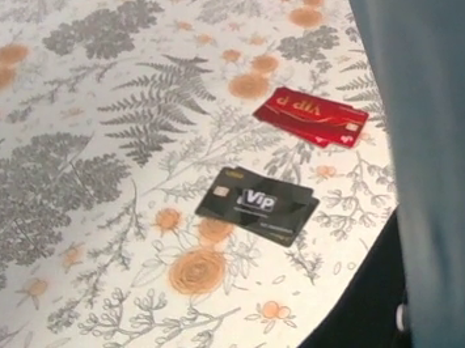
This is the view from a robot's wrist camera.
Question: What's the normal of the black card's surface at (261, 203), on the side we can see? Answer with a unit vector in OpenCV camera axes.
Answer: [-0.04, -0.65, -0.76]

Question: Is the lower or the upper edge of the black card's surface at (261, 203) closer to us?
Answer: The lower edge

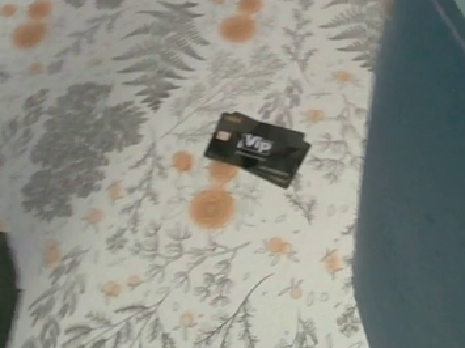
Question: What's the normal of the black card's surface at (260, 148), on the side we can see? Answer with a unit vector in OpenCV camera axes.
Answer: [-0.06, -0.47, -0.88]

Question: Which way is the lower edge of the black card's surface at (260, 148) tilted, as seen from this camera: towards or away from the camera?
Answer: Towards the camera

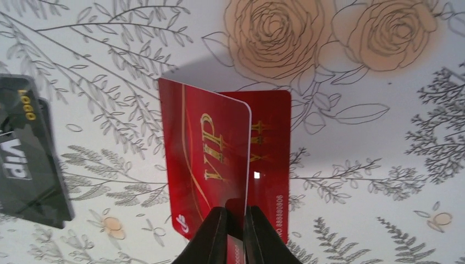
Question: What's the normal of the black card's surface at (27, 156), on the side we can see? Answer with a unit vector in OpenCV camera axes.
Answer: [-0.14, 0.37, -0.92]

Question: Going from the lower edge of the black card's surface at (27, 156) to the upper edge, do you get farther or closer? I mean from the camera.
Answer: Closer

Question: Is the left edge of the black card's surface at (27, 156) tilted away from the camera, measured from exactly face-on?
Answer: Yes

